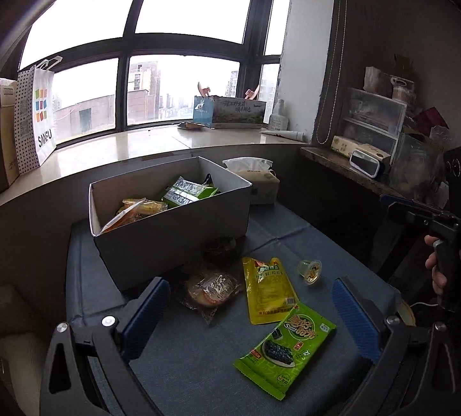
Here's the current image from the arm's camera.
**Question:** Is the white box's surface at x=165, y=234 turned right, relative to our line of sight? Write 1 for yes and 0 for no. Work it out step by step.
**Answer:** Normal (right, down, forward): (0.61, 0.43, -0.66)
Result: 1

